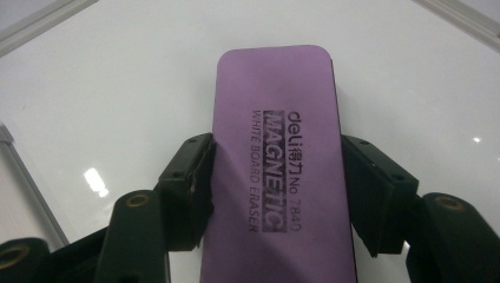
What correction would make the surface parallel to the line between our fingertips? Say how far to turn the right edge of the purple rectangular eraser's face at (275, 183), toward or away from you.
Turn it away from me by 7 degrees.
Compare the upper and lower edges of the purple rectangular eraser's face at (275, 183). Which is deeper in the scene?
Upper.
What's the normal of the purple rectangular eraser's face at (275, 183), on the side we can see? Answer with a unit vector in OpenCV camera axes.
[-0.11, -0.32, -0.94]
